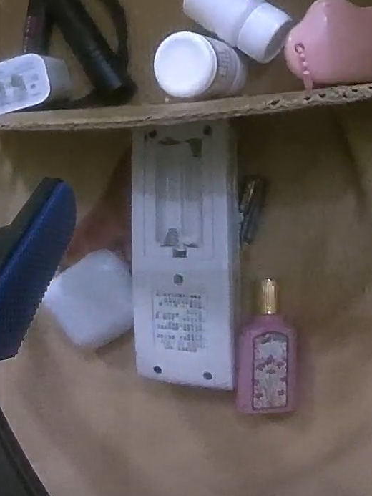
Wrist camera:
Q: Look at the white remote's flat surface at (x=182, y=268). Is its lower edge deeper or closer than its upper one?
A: deeper
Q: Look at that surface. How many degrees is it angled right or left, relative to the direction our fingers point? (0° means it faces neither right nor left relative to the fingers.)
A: 20° left
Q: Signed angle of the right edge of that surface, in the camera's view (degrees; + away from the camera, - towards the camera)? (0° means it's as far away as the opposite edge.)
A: -24
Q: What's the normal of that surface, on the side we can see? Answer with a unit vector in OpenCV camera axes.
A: [-0.39, 0.11, -0.91]
